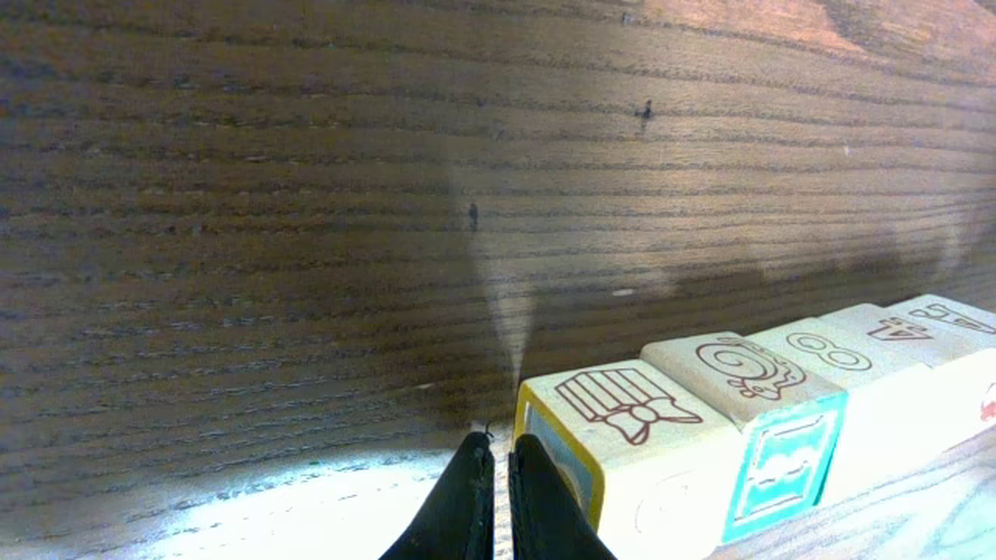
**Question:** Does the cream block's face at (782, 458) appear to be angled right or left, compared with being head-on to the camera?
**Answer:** right

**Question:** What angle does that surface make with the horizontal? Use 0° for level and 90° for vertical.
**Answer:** 1°

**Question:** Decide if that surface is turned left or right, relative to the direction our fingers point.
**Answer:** right

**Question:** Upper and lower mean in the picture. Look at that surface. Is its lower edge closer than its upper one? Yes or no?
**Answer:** no

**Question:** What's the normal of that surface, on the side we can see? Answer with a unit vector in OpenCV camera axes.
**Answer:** [0.42, 0.29, -0.86]

